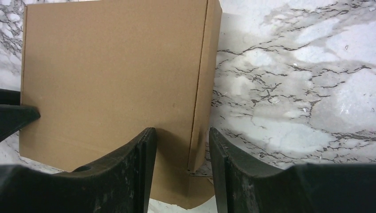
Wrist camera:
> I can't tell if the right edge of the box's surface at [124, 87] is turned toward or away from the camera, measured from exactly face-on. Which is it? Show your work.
Normal (right, down, forward): (-0.33, 0.04, -0.94)
Result: Toward.
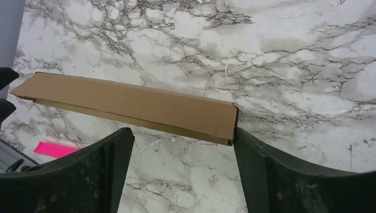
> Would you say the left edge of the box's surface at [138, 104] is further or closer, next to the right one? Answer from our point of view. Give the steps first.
Normal (right, down, forward): (-0.08, -0.59, -0.80)
Result: Further.
